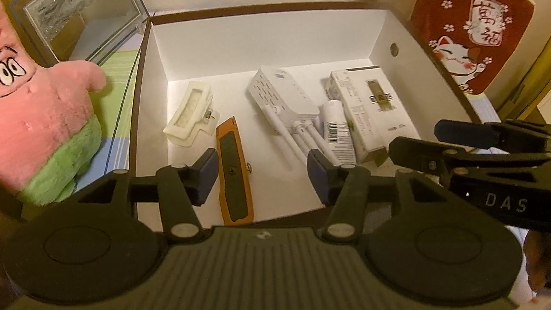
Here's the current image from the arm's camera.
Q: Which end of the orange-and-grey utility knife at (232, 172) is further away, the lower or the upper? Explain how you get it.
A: Ends: lower (241, 225); upper (224, 118)
Axis, upper to lower (right, down, forward): [0.22, 0.87, -0.44]
Result: upper
